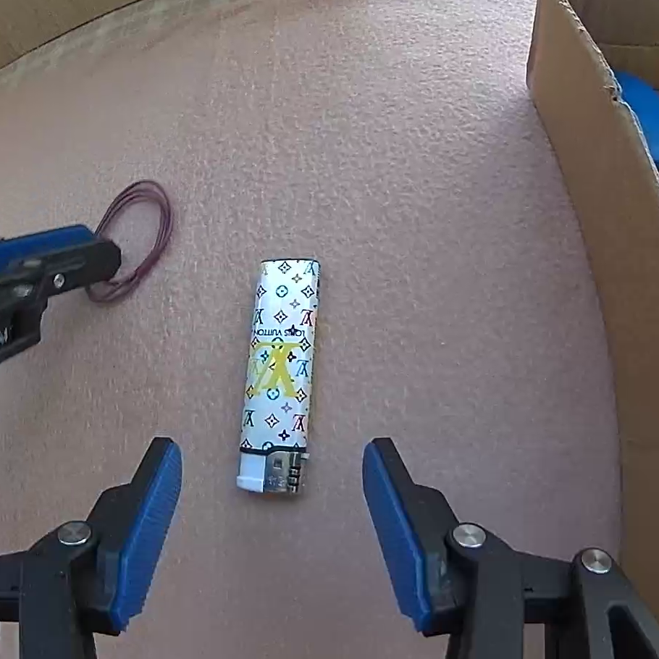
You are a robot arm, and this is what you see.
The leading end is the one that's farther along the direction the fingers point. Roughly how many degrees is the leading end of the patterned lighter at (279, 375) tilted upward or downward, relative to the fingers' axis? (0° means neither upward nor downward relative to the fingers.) upward by 66 degrees
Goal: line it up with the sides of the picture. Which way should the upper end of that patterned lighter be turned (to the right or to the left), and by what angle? turn it to the left by 6 degrees
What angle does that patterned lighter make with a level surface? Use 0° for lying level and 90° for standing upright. 1 degree
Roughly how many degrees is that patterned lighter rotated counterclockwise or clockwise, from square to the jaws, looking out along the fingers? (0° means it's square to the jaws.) clockwise by 7 degrees
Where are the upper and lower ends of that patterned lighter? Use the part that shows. (292, 258) and (266, 493)
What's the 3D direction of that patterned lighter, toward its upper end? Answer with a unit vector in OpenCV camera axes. (0.09, -0.98, 0.19)
